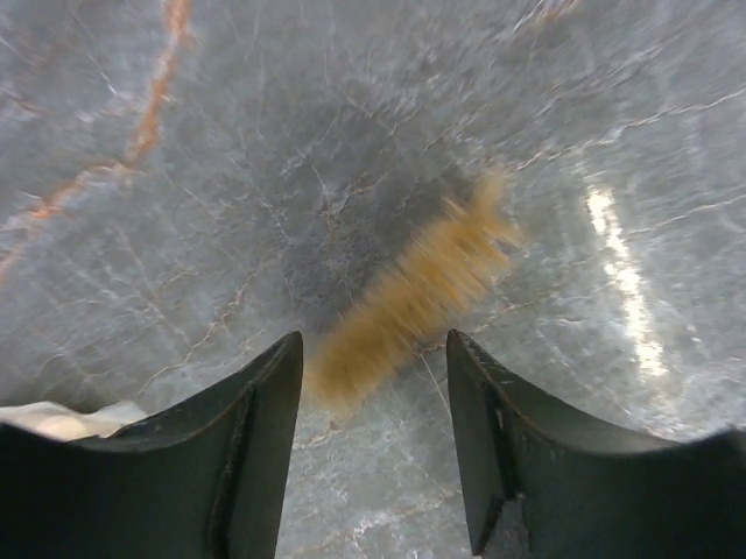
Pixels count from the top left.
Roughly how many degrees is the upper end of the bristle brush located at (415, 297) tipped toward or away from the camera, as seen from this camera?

18 deg toward the camera

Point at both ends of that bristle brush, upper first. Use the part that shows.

(518, 189) and (314, 403)

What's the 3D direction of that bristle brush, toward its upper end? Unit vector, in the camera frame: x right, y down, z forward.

x=0.63, y=-0.71, z=-0.31

